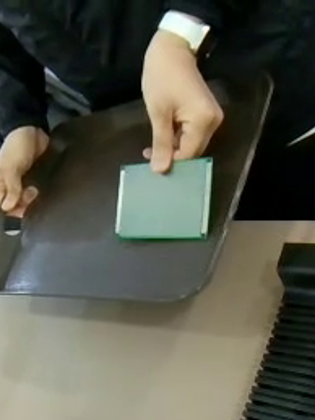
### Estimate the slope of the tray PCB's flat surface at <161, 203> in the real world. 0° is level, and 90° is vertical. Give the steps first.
Normal (right, down, forward): [-0.51, -0.09, -0.86]
Up: [-0.61, -0.54, -0.59]
Result: 31 deg.

